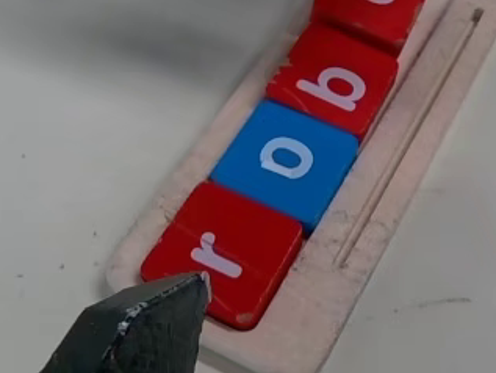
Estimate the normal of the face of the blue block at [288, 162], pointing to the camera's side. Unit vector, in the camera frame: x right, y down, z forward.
(-0.04, -0.51, -0.86)
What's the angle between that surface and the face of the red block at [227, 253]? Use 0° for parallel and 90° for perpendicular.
2°
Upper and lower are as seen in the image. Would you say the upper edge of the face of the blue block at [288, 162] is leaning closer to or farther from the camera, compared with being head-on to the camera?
Farther from the camera
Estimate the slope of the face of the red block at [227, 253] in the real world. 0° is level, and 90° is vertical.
3°
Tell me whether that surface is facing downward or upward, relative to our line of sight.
Upward
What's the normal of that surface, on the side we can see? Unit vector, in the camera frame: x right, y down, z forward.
(-0.06, -0.48, -0.87)
